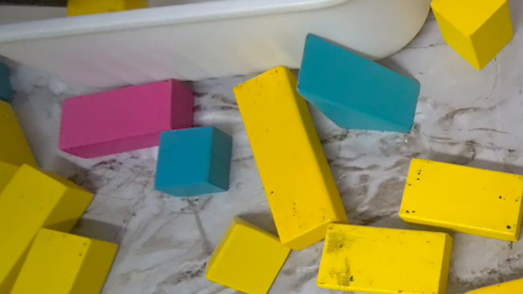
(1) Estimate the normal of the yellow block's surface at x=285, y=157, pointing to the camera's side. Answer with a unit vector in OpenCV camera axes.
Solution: (-0.57, -0.35, -0.75)
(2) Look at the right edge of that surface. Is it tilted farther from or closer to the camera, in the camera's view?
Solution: Closer to the camera
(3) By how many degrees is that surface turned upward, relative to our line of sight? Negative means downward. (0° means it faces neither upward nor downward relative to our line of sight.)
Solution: 23
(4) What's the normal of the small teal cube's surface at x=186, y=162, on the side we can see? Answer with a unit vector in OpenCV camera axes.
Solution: (-0.53, -0.34, -0.78)
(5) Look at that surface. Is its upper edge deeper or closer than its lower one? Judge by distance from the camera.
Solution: Deeper
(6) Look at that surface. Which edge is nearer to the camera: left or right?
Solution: The right edge
